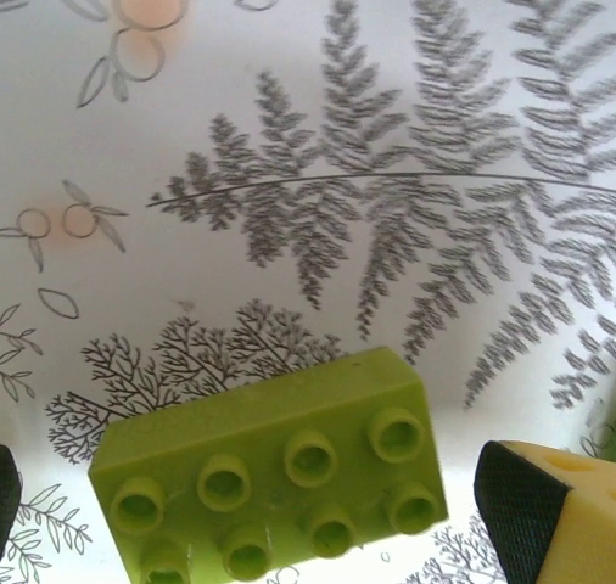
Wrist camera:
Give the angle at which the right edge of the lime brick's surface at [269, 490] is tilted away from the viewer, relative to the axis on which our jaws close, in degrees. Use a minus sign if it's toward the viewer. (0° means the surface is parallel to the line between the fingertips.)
2
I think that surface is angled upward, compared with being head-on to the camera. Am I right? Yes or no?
No
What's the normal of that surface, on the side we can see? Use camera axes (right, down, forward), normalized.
[0.18, 0.20, -0.96]
